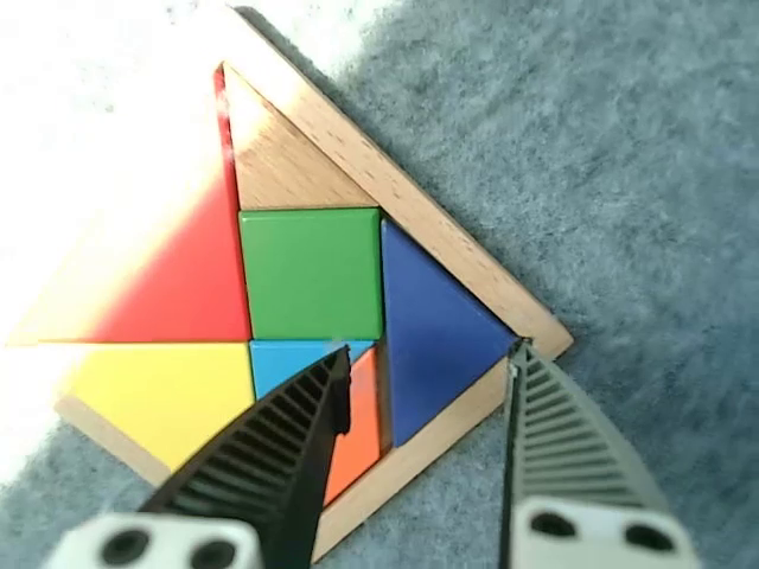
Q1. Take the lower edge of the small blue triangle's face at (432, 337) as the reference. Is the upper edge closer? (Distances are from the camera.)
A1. Yes

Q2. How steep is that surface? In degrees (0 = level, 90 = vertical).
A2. 2 degrees

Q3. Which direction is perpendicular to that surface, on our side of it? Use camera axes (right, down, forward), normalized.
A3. [-0.05, 0.33, -0.94]

